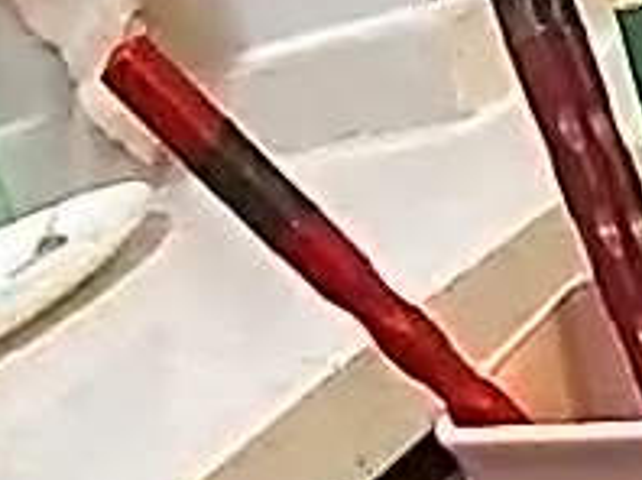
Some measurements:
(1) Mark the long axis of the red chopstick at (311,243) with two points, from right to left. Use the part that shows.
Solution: (511,437) and (117,50)
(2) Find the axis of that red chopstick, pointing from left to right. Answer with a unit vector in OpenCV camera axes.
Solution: (0.71, 0.67, 0.22)
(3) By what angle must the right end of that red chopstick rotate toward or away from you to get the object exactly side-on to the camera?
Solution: turn it toward me by 13 degrees
